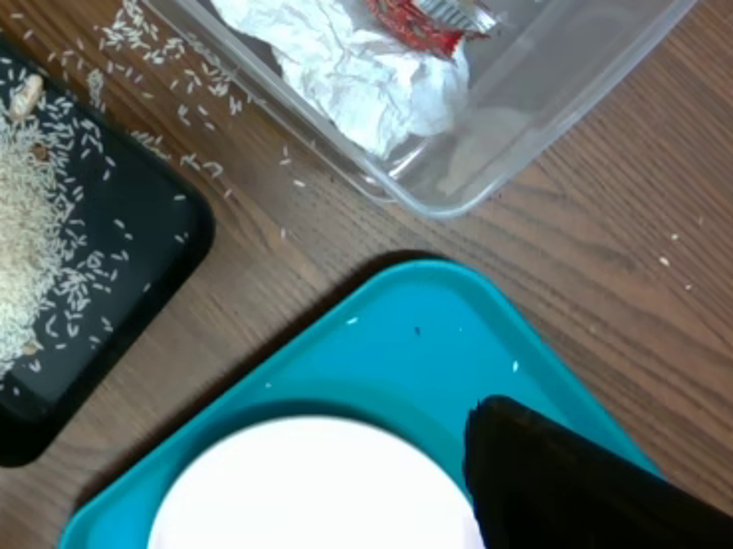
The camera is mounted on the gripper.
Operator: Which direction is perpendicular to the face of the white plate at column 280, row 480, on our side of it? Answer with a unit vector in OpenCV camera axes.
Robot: [0.22, 0.21, -0.95]
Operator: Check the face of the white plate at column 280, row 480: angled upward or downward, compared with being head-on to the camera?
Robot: Down
